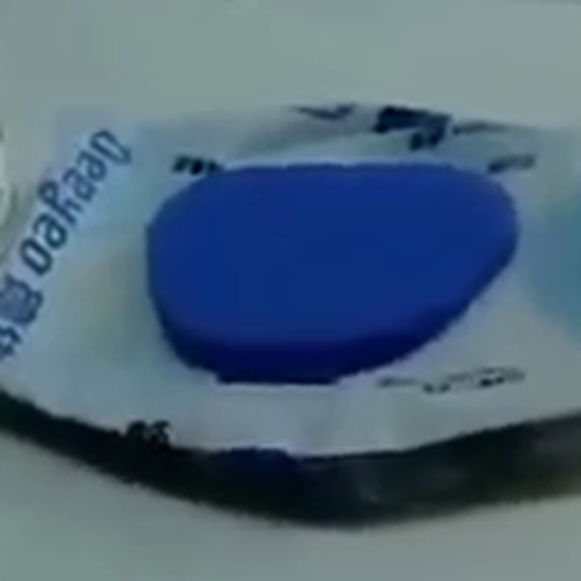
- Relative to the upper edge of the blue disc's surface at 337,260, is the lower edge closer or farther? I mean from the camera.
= Closer
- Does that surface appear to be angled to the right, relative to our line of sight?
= Nope
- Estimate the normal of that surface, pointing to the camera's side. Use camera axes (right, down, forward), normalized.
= x=-0.22, y=-0.73, z=-0.65
